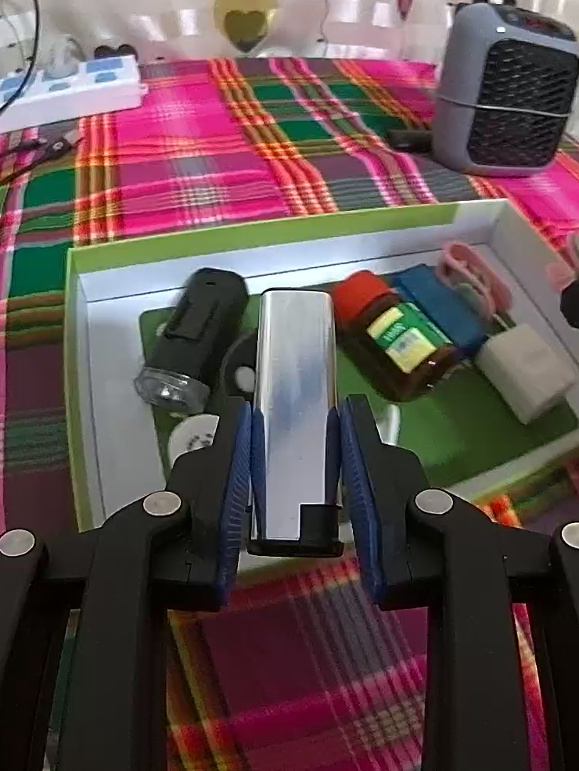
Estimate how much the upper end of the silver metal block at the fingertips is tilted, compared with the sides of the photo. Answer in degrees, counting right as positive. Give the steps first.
Ends: upper x=295, y=288; lower x=299, y=558
Result: -1
